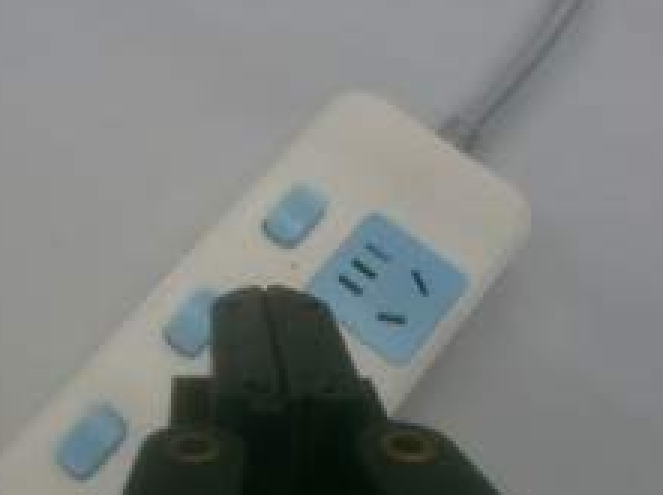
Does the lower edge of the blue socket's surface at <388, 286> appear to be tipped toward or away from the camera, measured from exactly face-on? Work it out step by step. Normal (right, down, forward): (0.15, -0.40, -0.90)
Result: Toward
